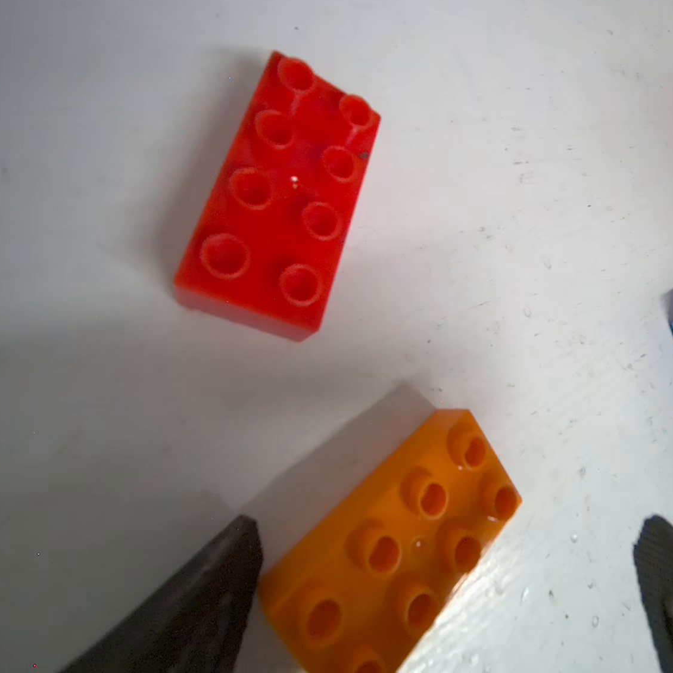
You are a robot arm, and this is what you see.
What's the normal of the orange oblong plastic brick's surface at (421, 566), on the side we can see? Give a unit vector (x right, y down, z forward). (0.25, -0.19, -0.95)
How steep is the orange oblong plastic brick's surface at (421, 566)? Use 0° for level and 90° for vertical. 3°
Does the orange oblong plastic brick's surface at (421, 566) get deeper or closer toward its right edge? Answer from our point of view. deeper
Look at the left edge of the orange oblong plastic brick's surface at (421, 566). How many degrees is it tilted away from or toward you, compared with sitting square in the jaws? 30° toward
